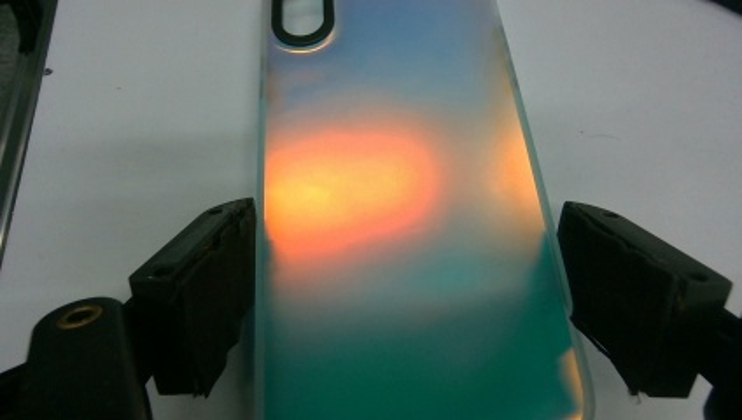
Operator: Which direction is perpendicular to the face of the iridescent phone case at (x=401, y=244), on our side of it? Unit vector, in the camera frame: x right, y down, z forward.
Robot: x=0.01, y=-0.32, z=-0.95
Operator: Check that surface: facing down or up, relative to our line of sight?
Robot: Up
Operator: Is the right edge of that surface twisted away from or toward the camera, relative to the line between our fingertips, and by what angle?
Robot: Away by 1 deg
